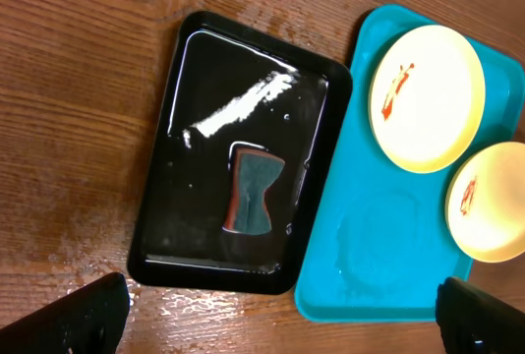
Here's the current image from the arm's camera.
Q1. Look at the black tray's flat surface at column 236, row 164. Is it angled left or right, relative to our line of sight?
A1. Right

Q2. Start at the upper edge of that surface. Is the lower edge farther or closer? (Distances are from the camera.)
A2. Farther

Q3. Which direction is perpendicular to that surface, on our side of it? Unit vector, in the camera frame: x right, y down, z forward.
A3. [0.28, 0.20, -0.94]

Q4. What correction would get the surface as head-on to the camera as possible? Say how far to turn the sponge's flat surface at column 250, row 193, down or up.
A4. Turn it up by 14°

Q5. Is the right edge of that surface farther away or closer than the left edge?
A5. Farther away

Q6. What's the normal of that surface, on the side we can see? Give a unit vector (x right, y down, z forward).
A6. [0.28, 0.19, -0.94]

